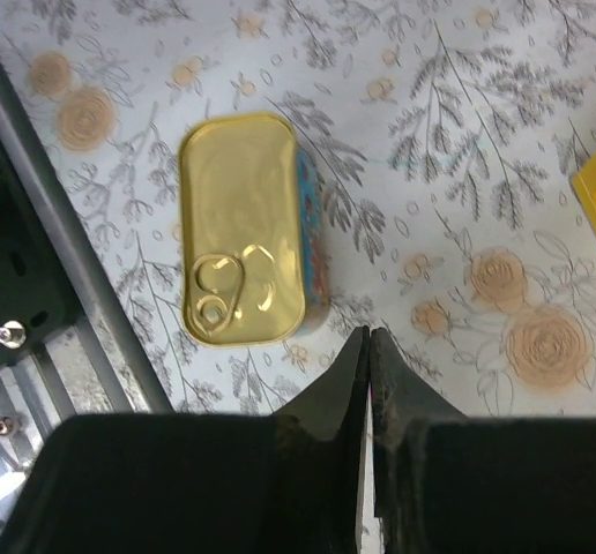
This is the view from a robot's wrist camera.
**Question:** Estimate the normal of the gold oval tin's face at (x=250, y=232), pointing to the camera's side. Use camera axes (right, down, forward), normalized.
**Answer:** [-0.30, -0.10, -0.95]

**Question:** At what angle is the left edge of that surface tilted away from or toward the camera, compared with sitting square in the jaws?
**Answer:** away by 7°

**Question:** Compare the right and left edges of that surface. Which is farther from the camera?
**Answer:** left

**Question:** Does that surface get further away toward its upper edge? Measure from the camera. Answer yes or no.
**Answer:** yes

